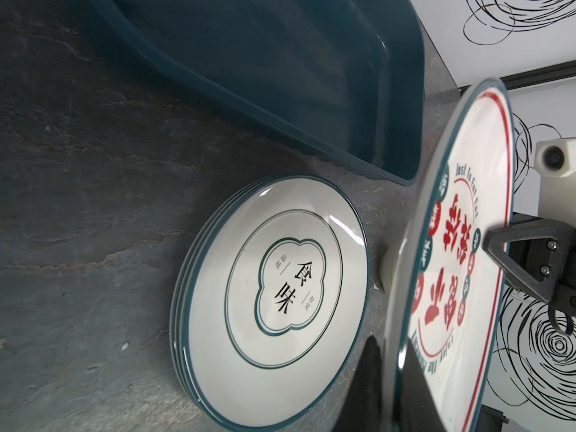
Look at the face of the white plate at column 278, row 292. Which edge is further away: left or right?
the right edge
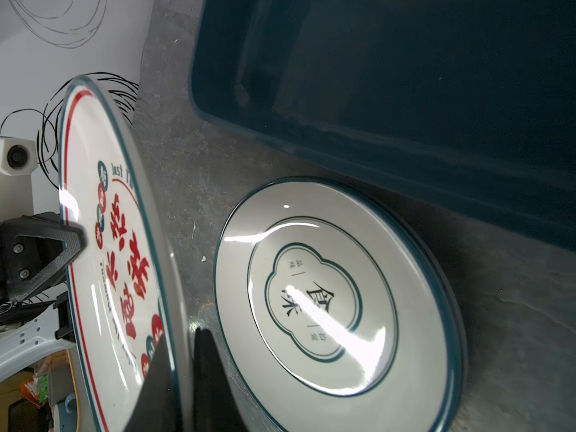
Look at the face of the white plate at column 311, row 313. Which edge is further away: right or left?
the left edge
